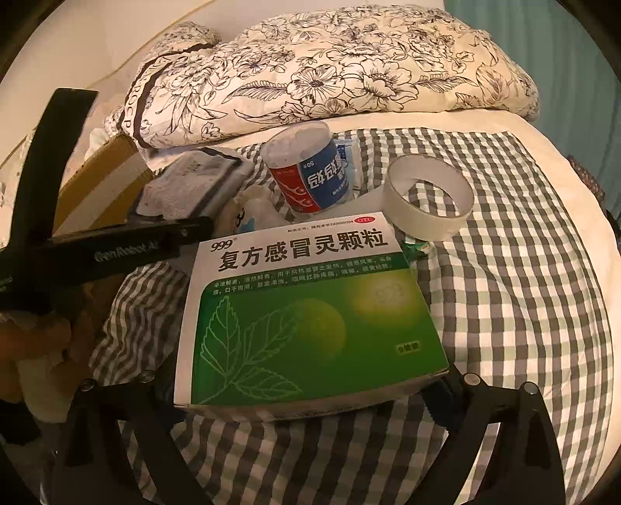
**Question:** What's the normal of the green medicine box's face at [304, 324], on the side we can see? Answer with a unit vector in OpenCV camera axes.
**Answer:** [-0.08, -0.63, -0.77]

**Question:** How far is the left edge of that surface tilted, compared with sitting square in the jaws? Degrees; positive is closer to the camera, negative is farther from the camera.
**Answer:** -5

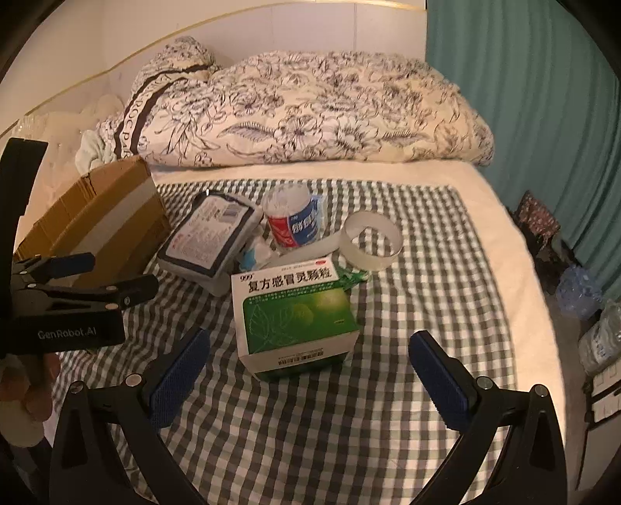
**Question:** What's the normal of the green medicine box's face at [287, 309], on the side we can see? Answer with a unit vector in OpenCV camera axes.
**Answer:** [0.01, -0.69, -0.72]

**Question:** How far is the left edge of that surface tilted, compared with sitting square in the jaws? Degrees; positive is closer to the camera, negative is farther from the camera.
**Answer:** 0

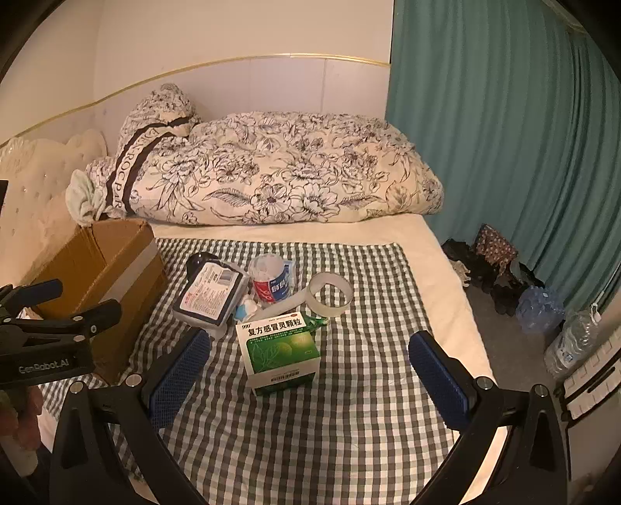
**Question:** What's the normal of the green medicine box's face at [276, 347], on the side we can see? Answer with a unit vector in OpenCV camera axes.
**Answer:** [0.09, -0.80, -0.59]

